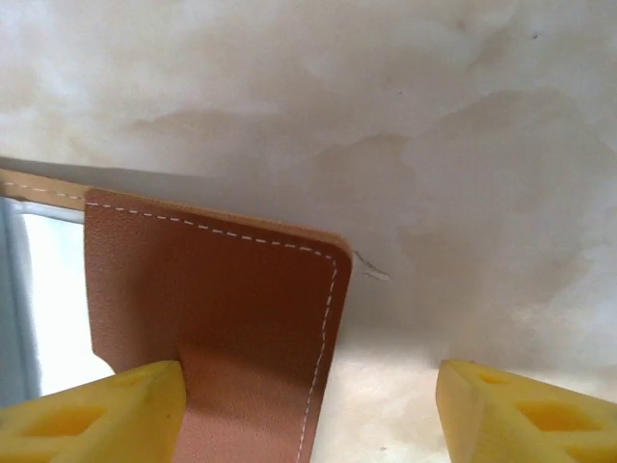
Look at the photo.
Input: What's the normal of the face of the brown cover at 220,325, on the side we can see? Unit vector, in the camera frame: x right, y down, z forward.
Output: (-0.10, 0.34, -0.94)
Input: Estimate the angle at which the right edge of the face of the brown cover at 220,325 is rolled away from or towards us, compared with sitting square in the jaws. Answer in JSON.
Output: {"direction": "towards", "degrees": 6}
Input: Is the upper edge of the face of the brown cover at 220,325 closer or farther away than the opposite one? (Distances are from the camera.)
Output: Closer.
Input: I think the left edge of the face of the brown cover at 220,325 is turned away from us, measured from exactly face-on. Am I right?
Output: Yes.
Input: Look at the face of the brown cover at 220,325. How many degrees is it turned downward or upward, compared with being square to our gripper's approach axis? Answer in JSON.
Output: {"direction": "up", "degrees": 5}
